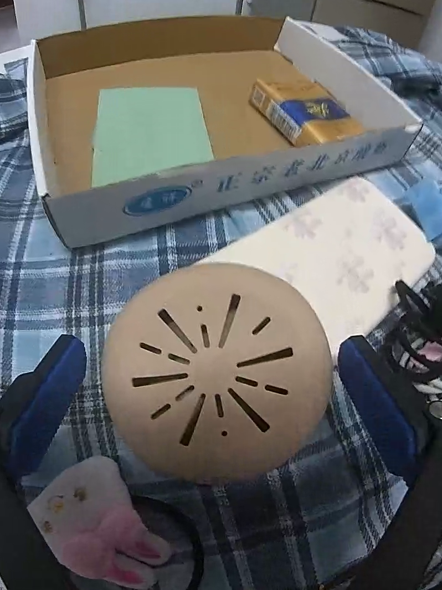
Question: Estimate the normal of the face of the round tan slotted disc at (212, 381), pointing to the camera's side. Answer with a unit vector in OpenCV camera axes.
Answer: [-0.06, -0.33, -0.94]

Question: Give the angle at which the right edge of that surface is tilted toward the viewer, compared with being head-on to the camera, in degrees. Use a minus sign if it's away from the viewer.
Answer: 5

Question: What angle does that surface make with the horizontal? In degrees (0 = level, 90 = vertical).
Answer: 9 degrees

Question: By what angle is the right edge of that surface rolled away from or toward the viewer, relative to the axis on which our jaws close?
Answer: 6 degrees toward the viewer

